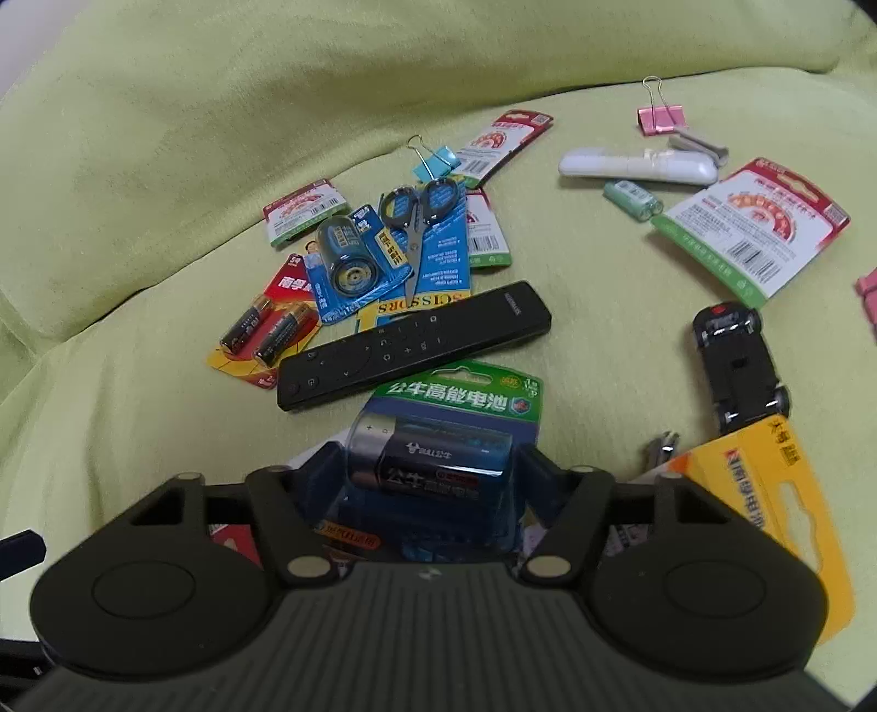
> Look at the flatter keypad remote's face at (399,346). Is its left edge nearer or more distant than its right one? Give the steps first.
Normal (right, down, forward): (-0.20, -0.61, -0.77)
Result: more distant
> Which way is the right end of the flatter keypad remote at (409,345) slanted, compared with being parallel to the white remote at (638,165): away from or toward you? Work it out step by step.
Ends: right (546,301); left (273,390)
Axis, left to right (right, down, forward): (0.95, -0.31, 0.00)
Other ends: right (717,172); left (558,163)
Other axis, left to right: (0.75, 0.22, -0.62)
Result: away
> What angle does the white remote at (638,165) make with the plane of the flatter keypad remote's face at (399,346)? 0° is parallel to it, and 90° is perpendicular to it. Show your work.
Ends: right (717,172); left (558,163)
Axis, left to right (right, down, forward): (0.75, 0.22, -0.62)
Other normal: (-0.20, -0.61, -0.77)
Result: 11 degrees
